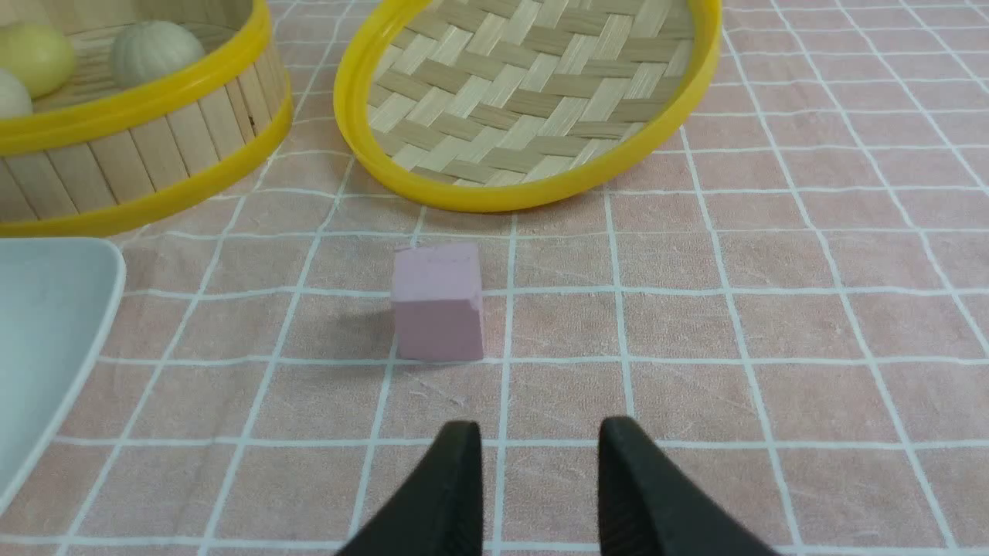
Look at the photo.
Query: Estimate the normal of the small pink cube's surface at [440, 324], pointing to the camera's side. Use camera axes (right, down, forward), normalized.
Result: (-0.05, 0.66, -0.75)
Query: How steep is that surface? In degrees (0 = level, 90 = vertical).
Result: 90°.
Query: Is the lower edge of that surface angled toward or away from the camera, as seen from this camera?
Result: Away.
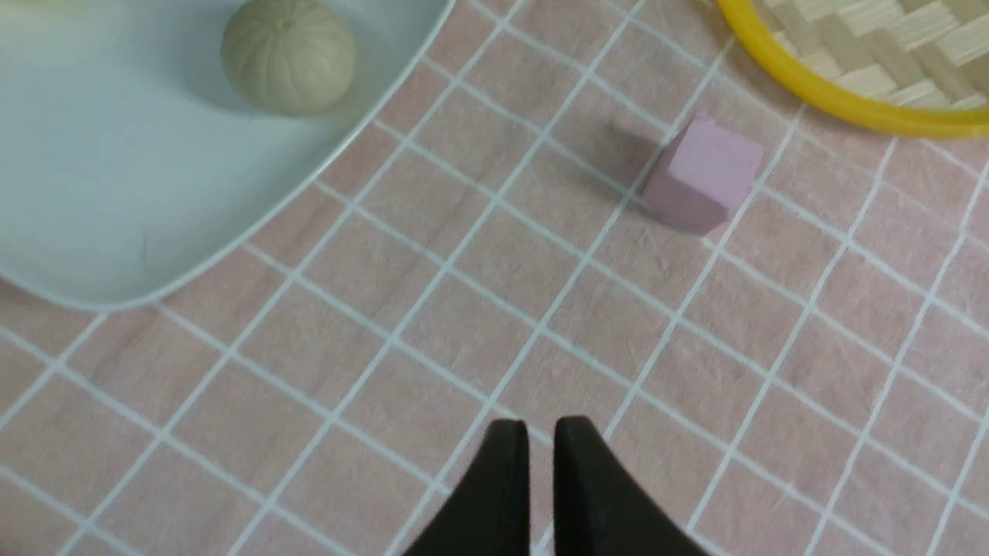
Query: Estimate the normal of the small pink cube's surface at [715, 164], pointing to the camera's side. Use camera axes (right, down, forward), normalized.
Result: (0.12, -0.30, -0.95)
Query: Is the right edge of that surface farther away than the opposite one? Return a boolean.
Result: True
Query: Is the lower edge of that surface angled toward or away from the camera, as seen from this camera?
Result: Toward.
